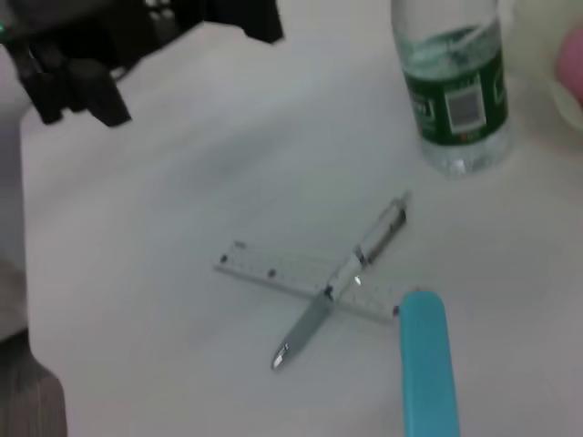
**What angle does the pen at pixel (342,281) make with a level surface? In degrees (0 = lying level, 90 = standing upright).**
0°.

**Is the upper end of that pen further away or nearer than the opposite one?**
Further away.

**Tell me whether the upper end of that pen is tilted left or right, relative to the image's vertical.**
Right.

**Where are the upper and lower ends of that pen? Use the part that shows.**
(412,195) and (272,368)

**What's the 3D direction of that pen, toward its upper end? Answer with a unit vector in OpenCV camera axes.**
(0.63, -0.70, 0.33)

